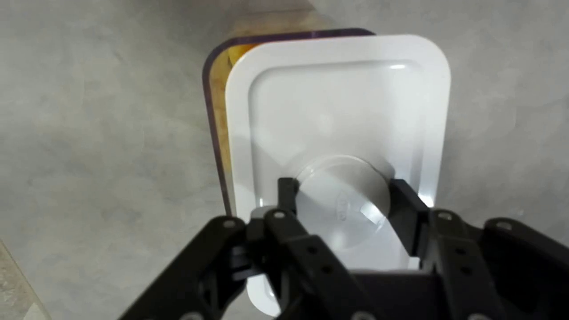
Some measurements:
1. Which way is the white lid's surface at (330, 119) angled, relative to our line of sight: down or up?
down
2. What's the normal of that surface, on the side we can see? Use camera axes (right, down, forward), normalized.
[0.04, 0.38, -0.92]
